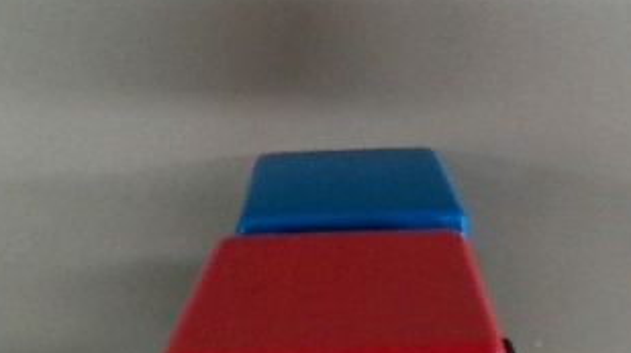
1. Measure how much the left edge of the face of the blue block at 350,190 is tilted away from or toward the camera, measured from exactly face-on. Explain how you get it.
Normal (right, down, forward): x=-0.05, y=-0.94, z=-0.35
Result: 5 degrees away from the camera
